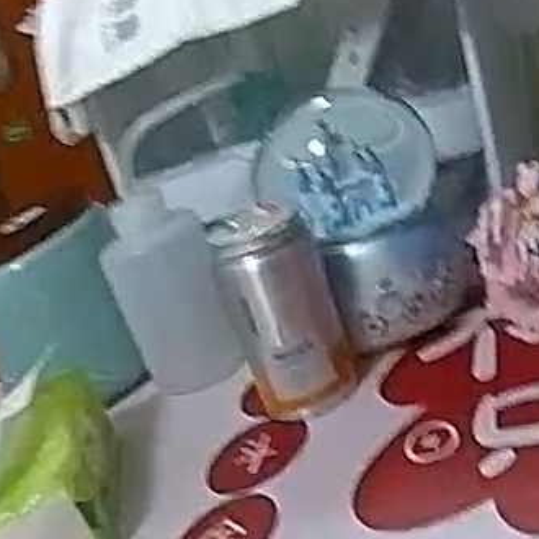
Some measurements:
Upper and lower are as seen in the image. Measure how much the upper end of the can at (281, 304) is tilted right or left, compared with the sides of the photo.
left by 17°

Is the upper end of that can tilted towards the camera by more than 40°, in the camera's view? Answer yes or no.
no

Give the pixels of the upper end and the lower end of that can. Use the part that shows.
(253, 204) and (312, 405)

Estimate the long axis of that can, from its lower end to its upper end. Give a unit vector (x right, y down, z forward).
[-0.31, -0.92, -0.24]

